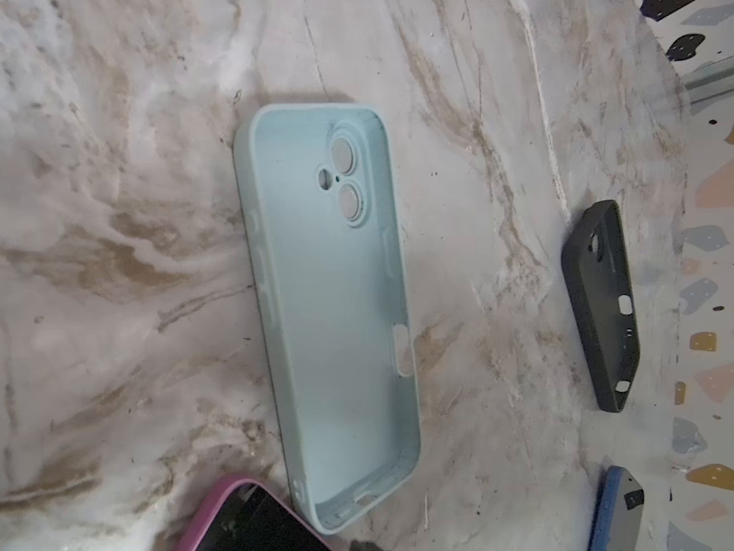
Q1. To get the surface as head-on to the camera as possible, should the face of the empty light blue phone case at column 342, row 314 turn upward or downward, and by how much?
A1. turn it 3° down

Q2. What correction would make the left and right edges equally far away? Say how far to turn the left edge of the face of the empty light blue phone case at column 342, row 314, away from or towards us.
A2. turn it 54° away from us

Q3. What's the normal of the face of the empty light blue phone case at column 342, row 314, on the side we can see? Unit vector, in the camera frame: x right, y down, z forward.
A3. [0.83, -0.09, -0.55]

